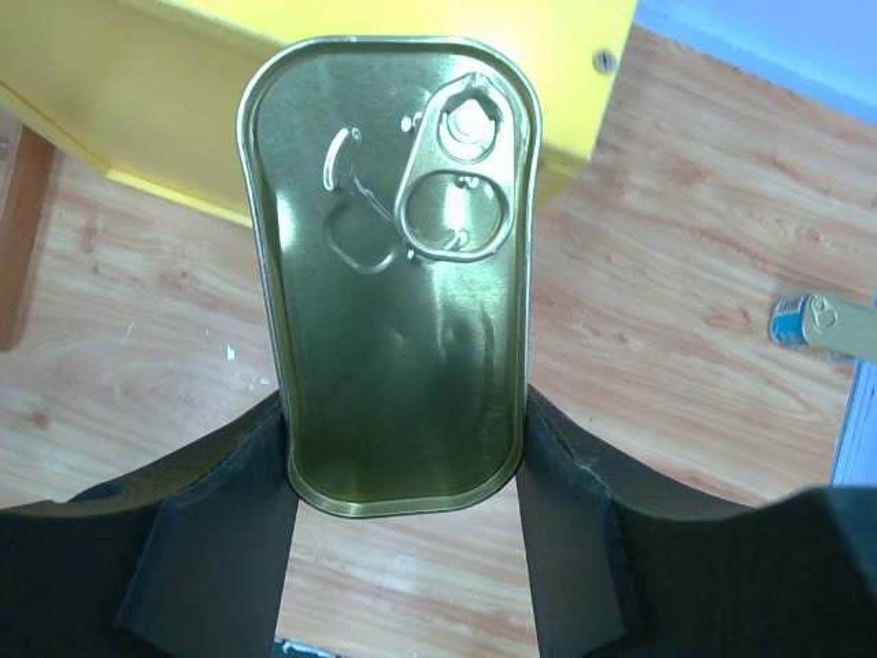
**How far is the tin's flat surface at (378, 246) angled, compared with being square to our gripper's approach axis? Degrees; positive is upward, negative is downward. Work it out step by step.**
Normal (right, down, forward): (0.10, 0.30, -0.95)
Fingers: (0.00, -0.77, 0.64)
Result: 32

